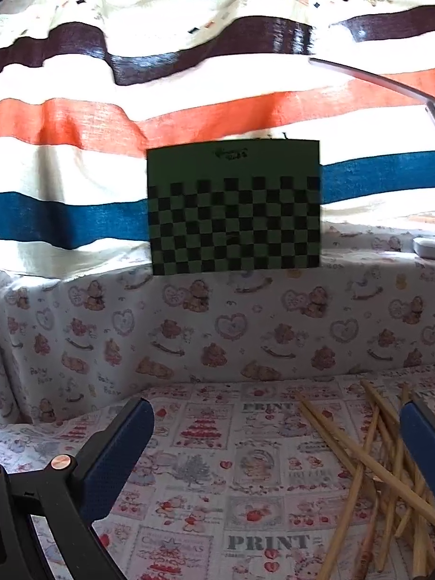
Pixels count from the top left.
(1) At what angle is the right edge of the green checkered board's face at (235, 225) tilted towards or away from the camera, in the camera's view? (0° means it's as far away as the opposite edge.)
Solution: towards by 2°
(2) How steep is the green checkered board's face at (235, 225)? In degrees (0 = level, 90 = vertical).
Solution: 86°
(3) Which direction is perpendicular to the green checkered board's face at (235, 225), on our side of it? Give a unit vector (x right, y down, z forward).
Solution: x=-0.09, y=0.29, z=-0.95
